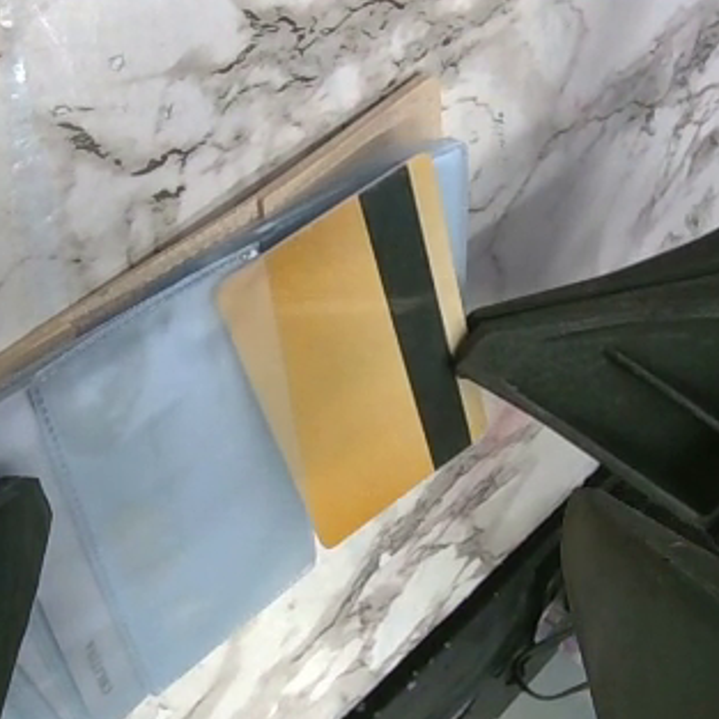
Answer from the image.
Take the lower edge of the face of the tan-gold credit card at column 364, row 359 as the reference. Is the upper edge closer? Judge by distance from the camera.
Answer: Yes.
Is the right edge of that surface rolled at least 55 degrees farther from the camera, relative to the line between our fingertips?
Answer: No.
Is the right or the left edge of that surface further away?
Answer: The right edge.
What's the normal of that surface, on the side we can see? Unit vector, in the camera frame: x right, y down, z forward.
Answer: (0.59, 0.43, -0.68)
